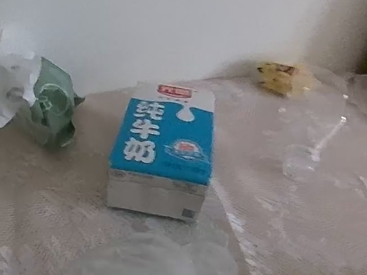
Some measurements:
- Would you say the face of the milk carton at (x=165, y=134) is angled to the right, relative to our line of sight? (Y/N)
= Y
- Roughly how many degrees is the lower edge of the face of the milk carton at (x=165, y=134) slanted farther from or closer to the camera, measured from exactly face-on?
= Closer to the camera by 50°.
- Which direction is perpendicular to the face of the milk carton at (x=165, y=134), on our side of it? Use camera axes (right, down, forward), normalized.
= [0.18, -0.75, -0.63]
